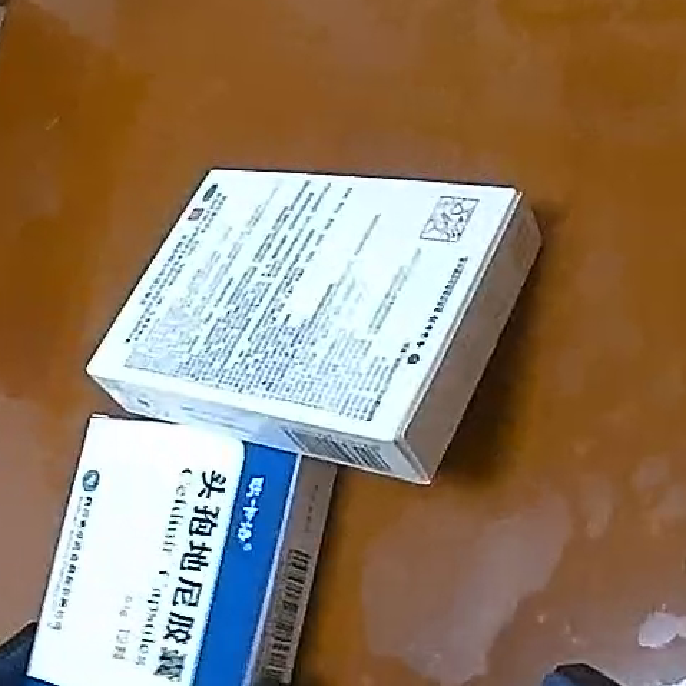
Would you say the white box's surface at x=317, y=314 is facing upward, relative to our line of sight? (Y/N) Y
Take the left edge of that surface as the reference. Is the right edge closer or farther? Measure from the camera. closer
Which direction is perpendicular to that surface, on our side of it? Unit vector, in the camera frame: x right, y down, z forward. (-0.39, -0.55, -0.74)
